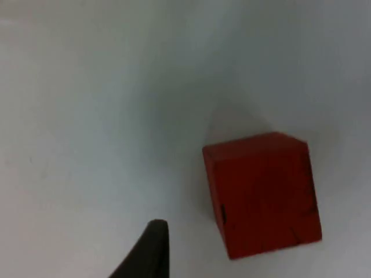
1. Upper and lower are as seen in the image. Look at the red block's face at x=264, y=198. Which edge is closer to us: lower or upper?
Upper.
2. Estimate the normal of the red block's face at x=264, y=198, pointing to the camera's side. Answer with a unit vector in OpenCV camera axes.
(0.05, 0.09, -0.99)
